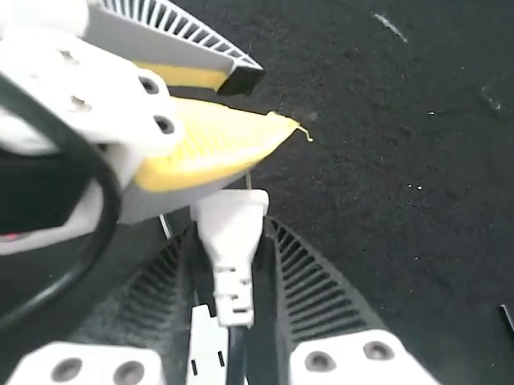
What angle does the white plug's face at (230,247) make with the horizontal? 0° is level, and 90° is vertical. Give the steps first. Normal (right, down, forward): x=0.07, y=-0.37, z=-0.93
Up: x=0.14, y=-0.37, z=-0.92
Result: 4 degrees
